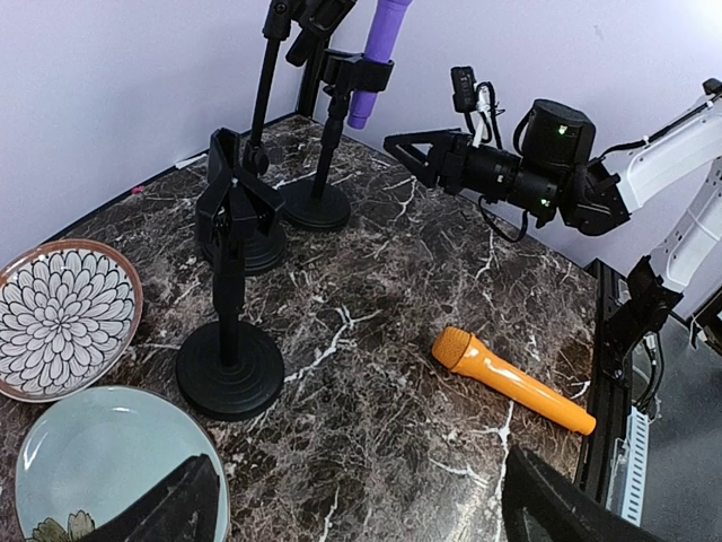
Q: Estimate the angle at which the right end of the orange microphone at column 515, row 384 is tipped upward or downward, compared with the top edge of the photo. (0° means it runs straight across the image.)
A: 30° down
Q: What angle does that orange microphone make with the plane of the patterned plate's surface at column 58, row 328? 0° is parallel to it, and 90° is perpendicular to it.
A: 5°
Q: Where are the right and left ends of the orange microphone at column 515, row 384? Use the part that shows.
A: column 593, row 429 and column 436, row 339
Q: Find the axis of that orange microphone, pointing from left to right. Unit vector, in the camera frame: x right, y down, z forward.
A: x=0.86, y=0.50, z=-0.06
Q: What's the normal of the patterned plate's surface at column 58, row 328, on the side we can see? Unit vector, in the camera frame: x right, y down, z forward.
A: x=0.25, y=-0.68, z=-0.69
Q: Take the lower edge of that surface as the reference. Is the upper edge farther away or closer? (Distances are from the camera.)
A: farther away
